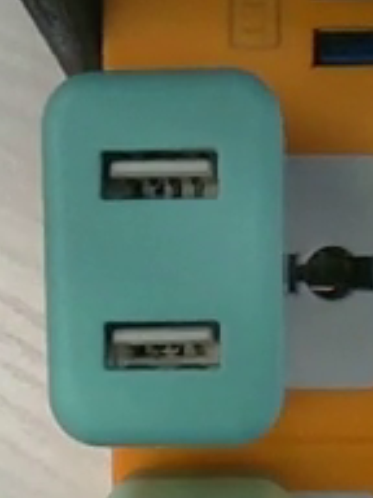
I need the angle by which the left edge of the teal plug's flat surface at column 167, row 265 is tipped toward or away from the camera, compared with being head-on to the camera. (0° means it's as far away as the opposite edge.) away by 1 deg
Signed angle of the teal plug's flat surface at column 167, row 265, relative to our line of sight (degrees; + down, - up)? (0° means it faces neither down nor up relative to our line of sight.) 0
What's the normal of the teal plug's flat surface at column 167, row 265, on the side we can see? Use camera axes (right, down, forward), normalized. (-0.01, -0.02, -1.00)
